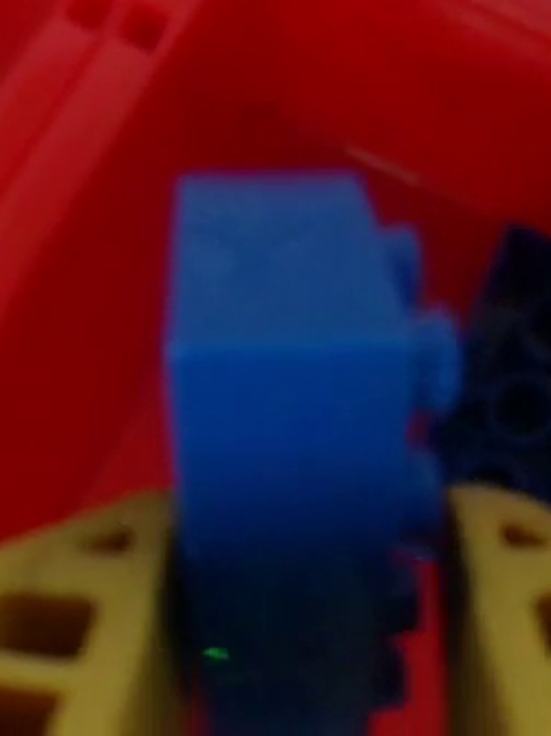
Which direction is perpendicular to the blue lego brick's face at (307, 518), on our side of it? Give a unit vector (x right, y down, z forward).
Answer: (0.04, 0.51, -0.86)
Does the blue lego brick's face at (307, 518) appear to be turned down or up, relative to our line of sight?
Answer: Down
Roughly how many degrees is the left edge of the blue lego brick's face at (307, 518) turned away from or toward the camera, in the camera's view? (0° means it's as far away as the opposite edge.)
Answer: Toward by 5 degrees
